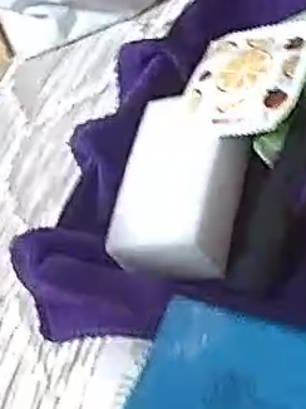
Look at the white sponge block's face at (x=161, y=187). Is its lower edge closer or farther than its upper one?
closer
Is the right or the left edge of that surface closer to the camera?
right
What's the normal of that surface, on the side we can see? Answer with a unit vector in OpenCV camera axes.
[-0.56, -0.49, -0.67]
